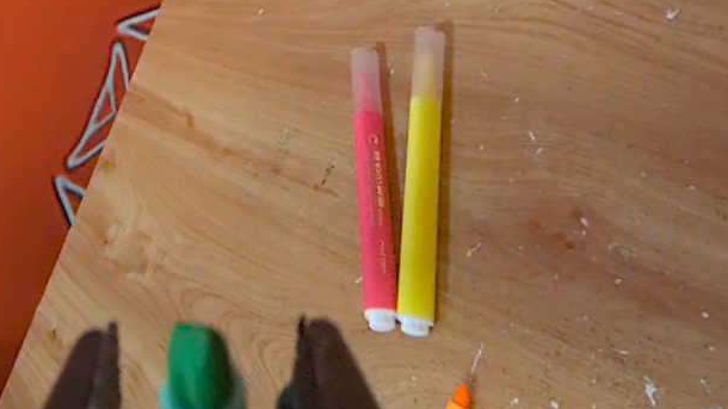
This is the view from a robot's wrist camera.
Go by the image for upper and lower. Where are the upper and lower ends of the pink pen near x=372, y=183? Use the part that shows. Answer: x=362, y=48 and x=384, y=332
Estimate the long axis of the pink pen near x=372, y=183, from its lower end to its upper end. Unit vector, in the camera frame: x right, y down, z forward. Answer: [-0.04, -0.91, 0.42]
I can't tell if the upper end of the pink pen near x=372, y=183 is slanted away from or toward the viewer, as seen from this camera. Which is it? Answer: away from the viewer
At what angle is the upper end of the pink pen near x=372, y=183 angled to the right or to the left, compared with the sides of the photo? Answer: 4 deg to the left
